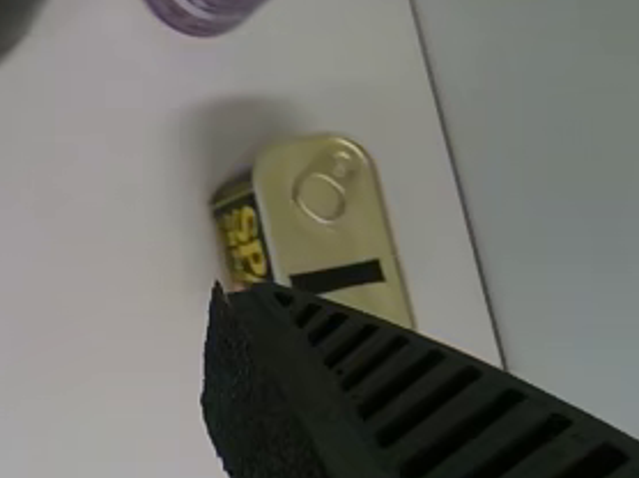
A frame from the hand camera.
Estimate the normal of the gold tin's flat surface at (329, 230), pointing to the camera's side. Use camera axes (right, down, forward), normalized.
(0.46, -0.15, -0.87)
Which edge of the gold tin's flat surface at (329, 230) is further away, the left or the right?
The right edge
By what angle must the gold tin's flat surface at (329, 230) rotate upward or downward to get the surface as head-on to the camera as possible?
Turn it downward by 11 degrees
